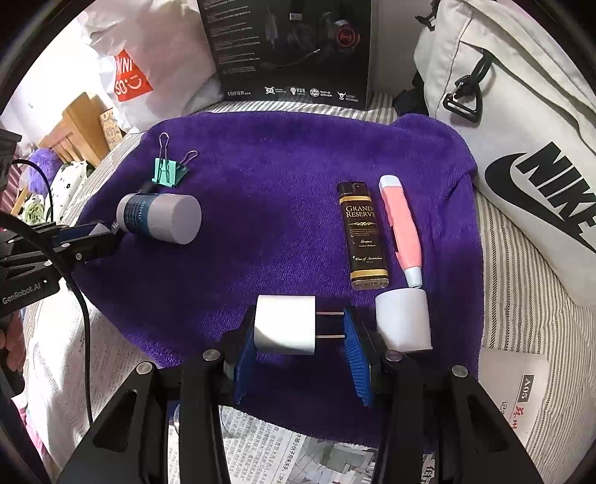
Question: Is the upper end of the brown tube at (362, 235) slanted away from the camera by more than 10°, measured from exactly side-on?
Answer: yes

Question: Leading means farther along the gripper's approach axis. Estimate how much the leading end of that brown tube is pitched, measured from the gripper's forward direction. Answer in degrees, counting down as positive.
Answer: -48

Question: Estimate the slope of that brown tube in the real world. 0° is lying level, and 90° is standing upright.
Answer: 1°

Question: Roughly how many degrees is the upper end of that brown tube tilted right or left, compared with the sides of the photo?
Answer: 11° left

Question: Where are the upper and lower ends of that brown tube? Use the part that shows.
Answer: (350, 180) and (371, 290)

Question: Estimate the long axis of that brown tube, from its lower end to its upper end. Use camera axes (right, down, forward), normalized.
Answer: [-0.02, -0.86, 0.51]

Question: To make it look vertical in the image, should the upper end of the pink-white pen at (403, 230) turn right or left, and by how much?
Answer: turn it 16° right

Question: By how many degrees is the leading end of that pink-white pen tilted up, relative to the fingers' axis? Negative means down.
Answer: 48

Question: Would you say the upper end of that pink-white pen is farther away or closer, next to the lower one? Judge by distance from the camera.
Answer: farther away

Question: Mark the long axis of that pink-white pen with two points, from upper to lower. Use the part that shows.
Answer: (385, 174) and (417, 288)

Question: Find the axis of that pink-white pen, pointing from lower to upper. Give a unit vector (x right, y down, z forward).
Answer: [-0.02, -0.86, 0.51]

